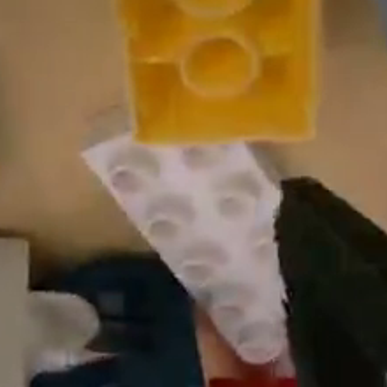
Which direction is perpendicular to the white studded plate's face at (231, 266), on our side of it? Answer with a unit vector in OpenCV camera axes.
x=-0.04, y=0.72, z=-0.70
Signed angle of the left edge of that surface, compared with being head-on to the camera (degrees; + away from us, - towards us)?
1
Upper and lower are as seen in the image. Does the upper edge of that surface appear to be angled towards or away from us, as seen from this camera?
Towards us
